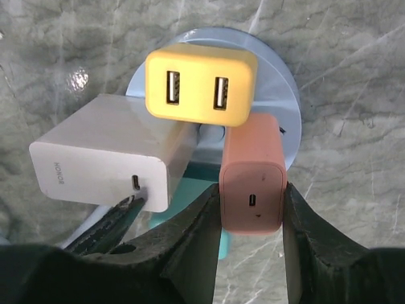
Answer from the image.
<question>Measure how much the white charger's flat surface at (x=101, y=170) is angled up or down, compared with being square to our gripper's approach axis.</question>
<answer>up by 22°</answer>
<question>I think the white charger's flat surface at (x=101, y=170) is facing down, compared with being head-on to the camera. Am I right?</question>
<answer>yes</answer>
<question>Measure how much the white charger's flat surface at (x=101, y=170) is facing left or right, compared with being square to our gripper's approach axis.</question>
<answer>left by 3°</answer>
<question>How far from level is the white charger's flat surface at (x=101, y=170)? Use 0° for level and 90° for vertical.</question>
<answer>2°</answer>
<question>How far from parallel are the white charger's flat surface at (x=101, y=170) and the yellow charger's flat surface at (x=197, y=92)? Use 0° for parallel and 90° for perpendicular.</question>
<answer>7°</answer>
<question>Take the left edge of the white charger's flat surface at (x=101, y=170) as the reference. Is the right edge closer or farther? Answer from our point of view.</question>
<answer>closer</answer>
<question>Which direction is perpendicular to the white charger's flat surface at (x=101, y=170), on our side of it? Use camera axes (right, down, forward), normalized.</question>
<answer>[-0.22, 0.47, -0.85]</answer>
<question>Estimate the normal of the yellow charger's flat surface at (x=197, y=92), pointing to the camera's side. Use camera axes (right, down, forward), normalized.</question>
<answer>[-0.18, 0.38, -0.91]</answer>
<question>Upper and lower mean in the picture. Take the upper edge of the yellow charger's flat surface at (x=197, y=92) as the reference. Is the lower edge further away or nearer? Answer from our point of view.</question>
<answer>further away</answer>
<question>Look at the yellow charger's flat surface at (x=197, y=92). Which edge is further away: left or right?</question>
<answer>the left edge</answer>
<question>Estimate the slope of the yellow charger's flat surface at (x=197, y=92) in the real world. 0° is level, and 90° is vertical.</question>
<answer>9°</answer>
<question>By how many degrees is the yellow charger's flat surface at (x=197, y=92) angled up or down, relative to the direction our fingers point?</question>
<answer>up by 28°</answer>
